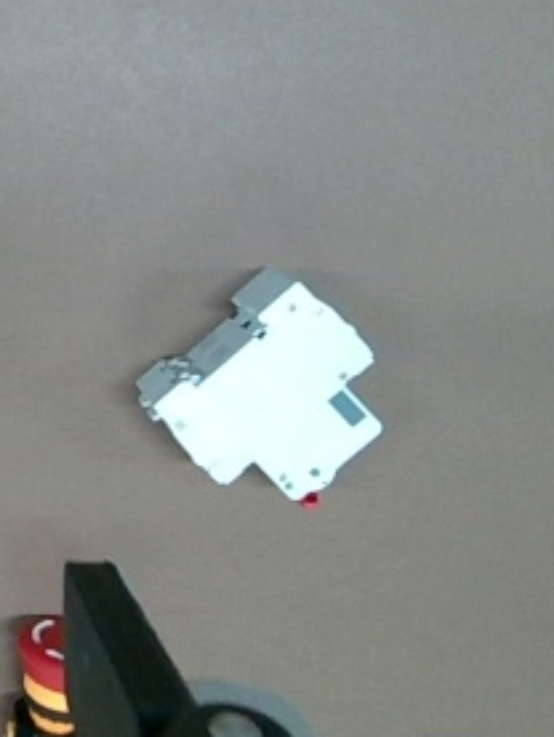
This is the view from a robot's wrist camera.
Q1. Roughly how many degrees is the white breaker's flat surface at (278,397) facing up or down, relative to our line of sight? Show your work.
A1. Normal (right, down, forward): [0.32, 0.25, -0.92]
Result: Down by 17 degrees

